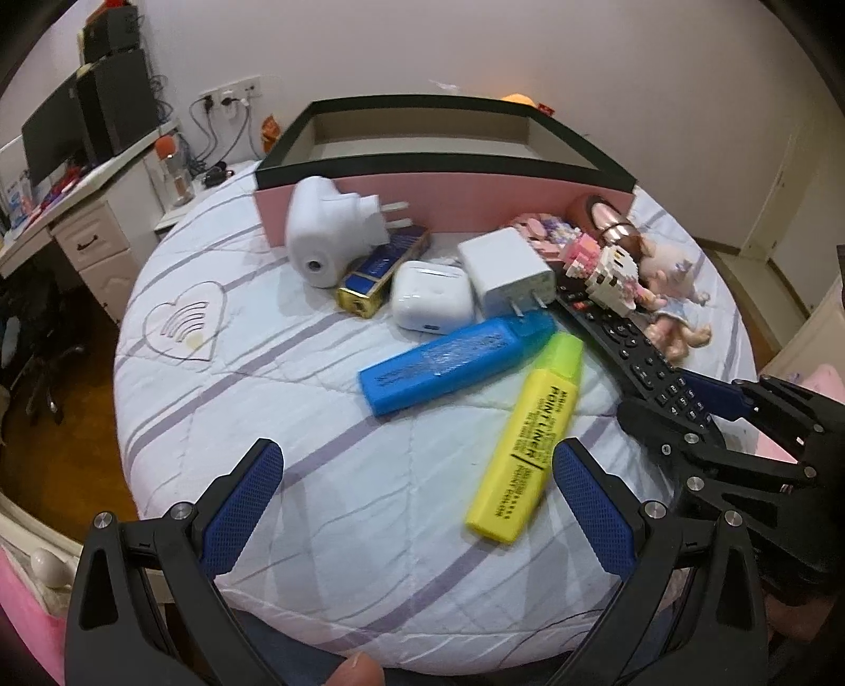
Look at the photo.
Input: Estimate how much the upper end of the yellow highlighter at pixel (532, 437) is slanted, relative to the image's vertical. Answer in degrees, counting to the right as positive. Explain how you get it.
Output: Ends: upper (568, 334); lower (486, 537)
Result: 22
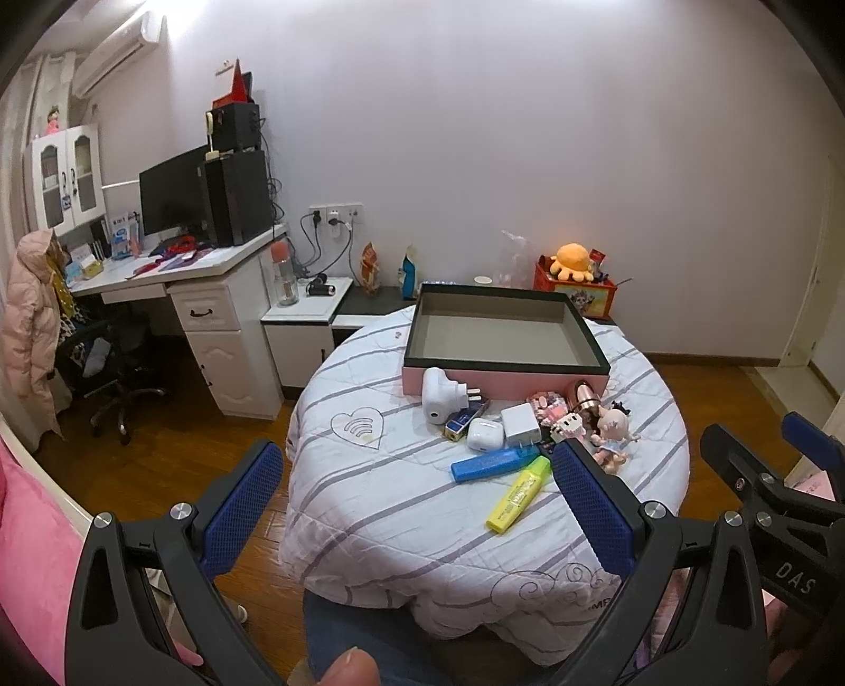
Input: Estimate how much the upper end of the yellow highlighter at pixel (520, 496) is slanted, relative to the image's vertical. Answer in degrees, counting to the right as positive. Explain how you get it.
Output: Ends: upper (546, 458); lower (493, 532)
Result: 36
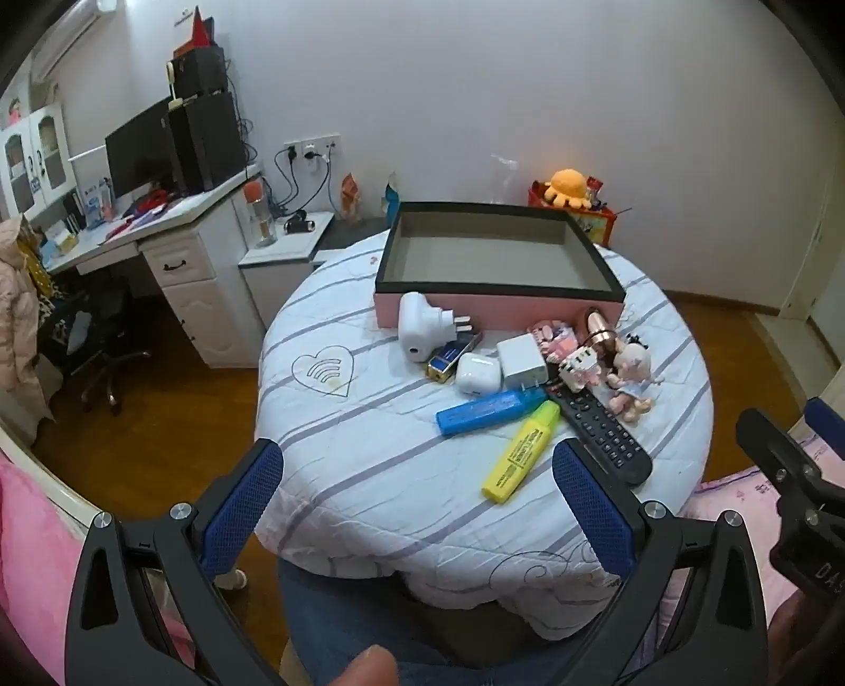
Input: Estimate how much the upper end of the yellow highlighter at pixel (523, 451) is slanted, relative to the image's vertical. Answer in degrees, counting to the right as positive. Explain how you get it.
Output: Ends: upper (553, 401); lower (490, 500)
Result: 33
